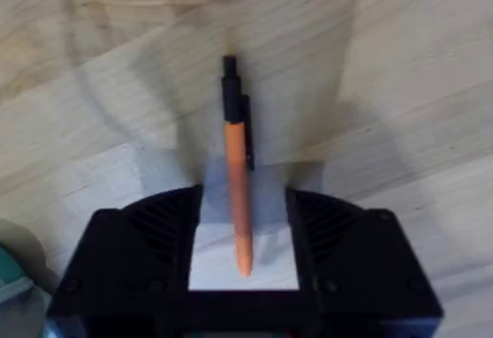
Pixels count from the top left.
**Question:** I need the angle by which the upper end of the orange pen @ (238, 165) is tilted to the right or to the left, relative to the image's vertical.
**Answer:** 3 degrees left

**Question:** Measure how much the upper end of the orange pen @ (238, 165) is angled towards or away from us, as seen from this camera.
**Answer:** 32 degrees towards

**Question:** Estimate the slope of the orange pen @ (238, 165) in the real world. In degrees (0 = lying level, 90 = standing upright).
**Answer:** 1 degree

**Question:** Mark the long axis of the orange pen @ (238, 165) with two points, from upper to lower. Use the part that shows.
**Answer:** (232, 55) and (244, 276)

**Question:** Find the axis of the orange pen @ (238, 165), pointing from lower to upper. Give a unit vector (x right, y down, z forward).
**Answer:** x=-0.04, y=-0.87, z=-0.49

